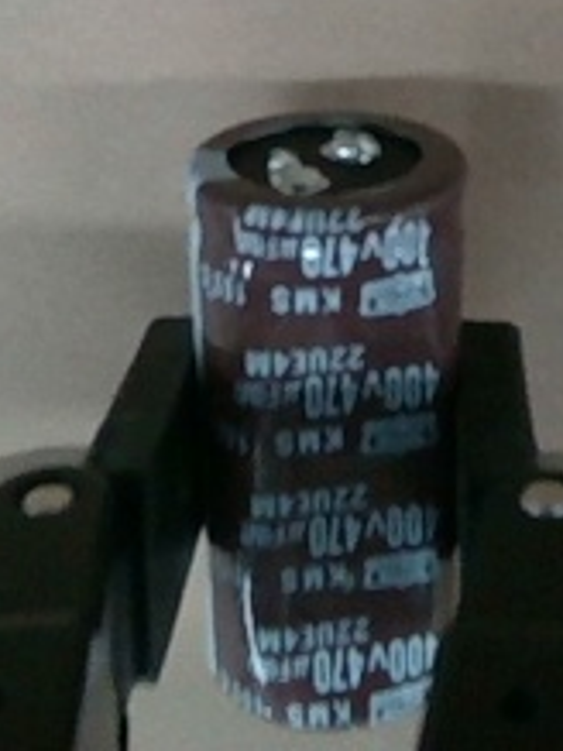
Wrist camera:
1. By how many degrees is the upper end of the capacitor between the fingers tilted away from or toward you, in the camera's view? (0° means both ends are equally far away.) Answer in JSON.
{"direction": "toward", "degrees": 28}
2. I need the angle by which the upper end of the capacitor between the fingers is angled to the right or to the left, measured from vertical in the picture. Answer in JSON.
{"direction": "left", "degrees": 1}
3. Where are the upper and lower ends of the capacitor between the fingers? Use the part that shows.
(332, 114) and (341, 725)
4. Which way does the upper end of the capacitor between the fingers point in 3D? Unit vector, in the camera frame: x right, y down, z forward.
(-0.03, -0.90, -0.44)
